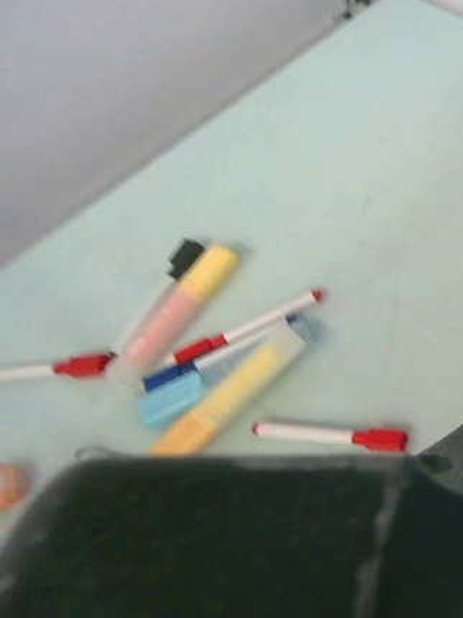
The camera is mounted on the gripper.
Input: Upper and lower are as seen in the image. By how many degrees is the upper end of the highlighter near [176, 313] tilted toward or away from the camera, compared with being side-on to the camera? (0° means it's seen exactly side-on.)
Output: 4° away
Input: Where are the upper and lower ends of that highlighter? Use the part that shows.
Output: [229, 250] and [117, 382]
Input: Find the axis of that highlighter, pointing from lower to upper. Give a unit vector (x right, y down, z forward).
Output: [0.56, -0.82, 0.11]
